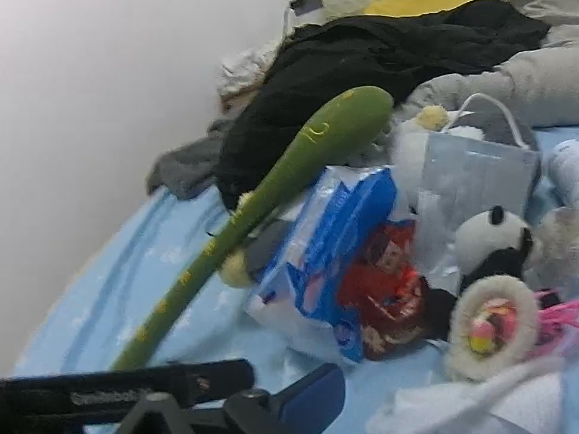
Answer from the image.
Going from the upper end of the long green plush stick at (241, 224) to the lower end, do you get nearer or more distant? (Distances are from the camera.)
More distant
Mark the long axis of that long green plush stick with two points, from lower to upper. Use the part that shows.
(120, 376) and (384, 88)
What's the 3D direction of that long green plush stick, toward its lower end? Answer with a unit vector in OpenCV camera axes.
[-0.71, 0.70, 0.08]
